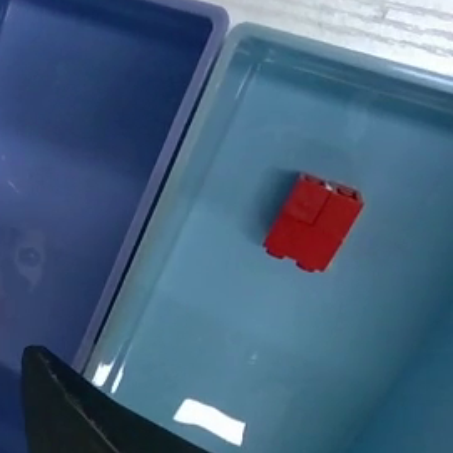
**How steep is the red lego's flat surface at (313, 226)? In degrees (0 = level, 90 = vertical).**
2°

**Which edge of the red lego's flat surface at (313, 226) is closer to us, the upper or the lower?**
upper

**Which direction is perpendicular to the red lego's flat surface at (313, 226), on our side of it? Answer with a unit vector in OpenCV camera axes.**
(-0.12, 0.19, -0.97)

